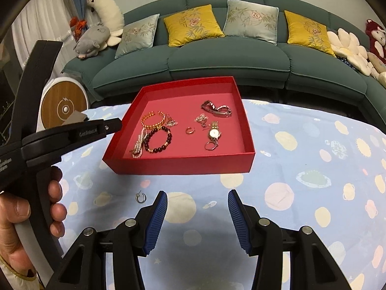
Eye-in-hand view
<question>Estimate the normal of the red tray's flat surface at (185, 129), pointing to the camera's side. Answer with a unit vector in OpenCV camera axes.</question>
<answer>(-0.15, -0.64, -0.75)</answer>
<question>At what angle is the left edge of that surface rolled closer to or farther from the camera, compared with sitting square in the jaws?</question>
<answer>8° farther</answer>
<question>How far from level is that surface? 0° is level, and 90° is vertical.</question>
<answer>0°</answer>
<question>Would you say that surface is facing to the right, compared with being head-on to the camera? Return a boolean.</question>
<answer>false</answer>
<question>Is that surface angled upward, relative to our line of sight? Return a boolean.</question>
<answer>true</answer>
